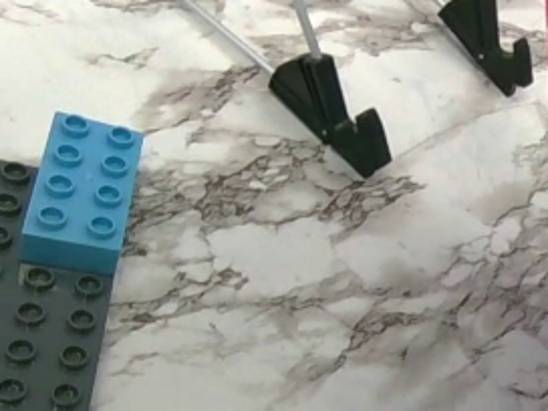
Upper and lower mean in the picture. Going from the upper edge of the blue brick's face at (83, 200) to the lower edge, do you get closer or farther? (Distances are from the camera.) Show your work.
Normal (right, down, forward): x=0.29, y=-0.57, z=-0.77
Result: Closer.
